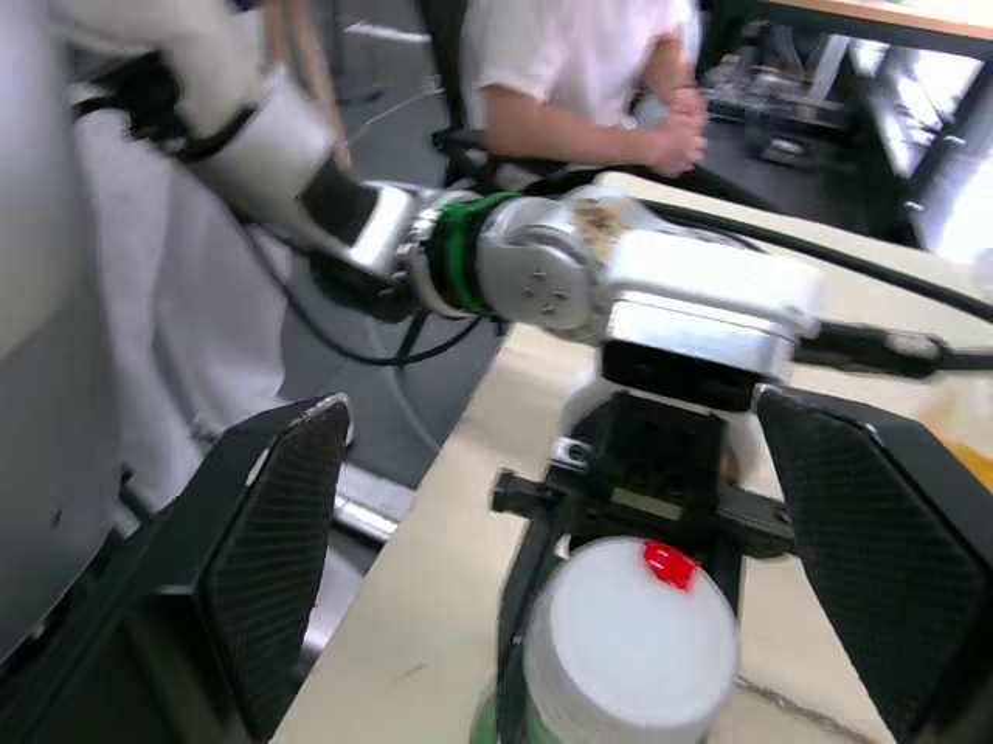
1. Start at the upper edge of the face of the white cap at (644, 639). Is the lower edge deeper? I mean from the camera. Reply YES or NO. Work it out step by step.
Normal (right, down, forward): (0.04, -0.66, -0.75)
Result: NO
